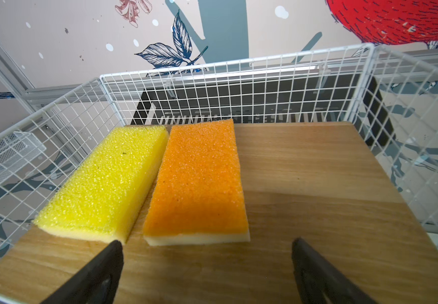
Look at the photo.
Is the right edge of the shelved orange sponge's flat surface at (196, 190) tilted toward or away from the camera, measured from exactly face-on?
Toward.
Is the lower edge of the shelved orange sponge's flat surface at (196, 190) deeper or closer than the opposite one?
Closer.
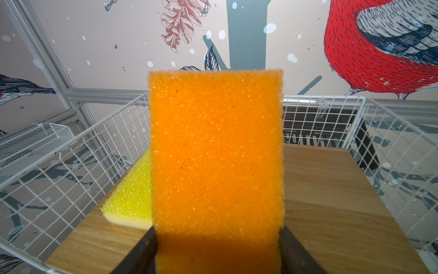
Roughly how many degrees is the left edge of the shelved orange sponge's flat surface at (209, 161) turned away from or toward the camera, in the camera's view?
3 degrees away.
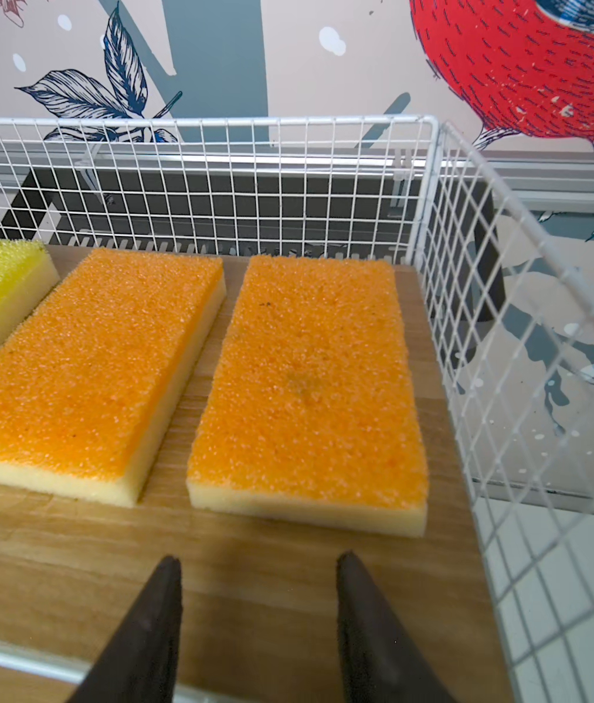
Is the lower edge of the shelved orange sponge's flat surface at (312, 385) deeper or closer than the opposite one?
Closer.
